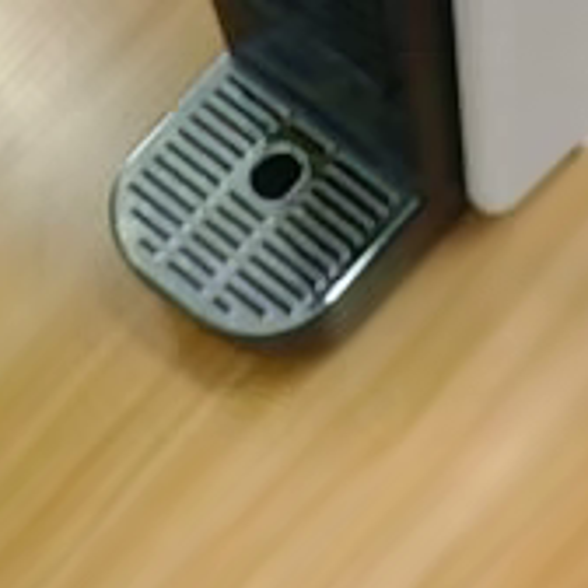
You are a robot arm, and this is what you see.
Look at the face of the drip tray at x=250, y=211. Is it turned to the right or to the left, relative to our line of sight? to the left
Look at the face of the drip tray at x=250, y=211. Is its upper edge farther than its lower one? yes
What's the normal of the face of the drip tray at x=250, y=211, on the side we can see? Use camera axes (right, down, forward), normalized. [-0.20, -0.55, -0.81]
